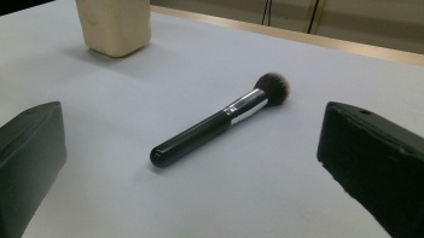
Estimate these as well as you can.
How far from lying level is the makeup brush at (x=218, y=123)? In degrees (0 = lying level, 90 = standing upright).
2 degrees.
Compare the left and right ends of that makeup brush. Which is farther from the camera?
The right end.
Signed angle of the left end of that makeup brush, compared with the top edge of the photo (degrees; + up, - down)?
-31
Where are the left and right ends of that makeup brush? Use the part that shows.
(x=152, y=163) and (x=286, y=81)
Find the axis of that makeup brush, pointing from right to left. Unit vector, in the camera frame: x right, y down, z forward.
[-0.72, 0.43, -0.55]
